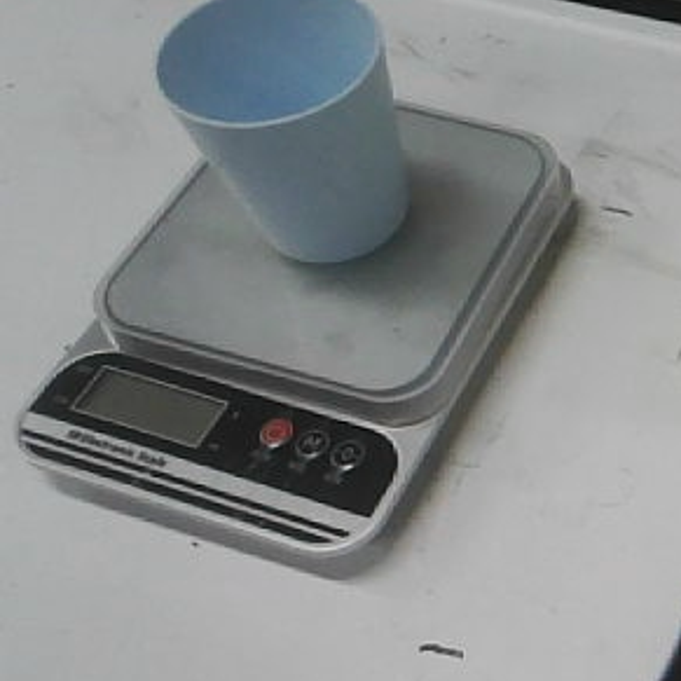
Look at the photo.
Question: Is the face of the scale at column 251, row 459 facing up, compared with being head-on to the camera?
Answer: Yes.

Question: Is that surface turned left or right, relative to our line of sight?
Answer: Left.

